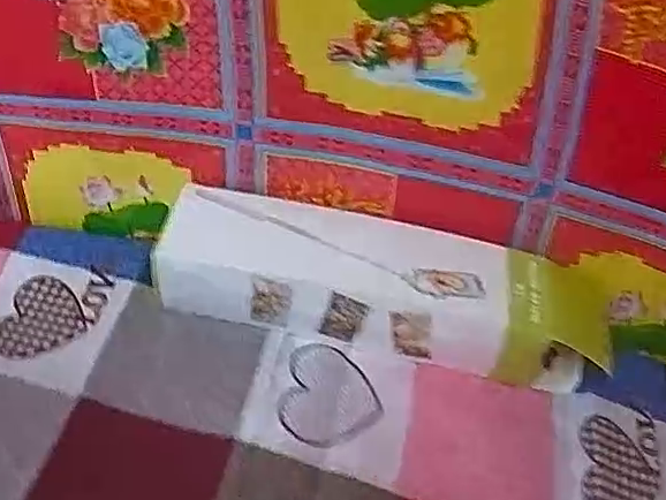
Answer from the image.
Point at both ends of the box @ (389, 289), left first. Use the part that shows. (156, 235) and (612, 357)
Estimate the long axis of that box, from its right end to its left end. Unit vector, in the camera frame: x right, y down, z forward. x=-0.98, y=-0.20, z=0.08
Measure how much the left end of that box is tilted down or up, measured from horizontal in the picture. 15 degrees up.
